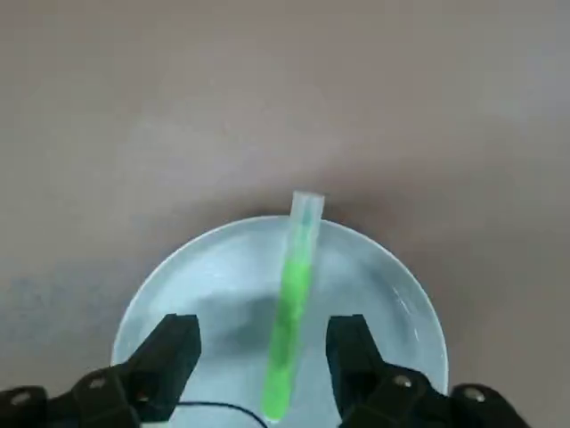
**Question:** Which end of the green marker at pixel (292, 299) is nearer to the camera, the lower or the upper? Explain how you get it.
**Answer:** Ends: upper (312, 193); lower (269, 420)
Axis, lower to upper (right, down, forward): [0.18, -0.98, -0.12]
Result: the upper end

